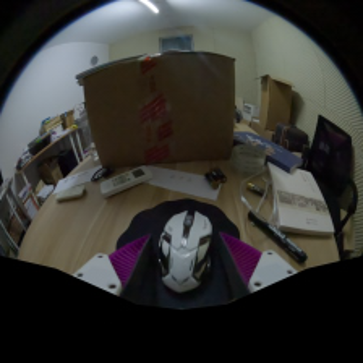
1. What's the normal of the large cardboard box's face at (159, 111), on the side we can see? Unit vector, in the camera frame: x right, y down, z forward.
[0.05, 0.59, -0.81]
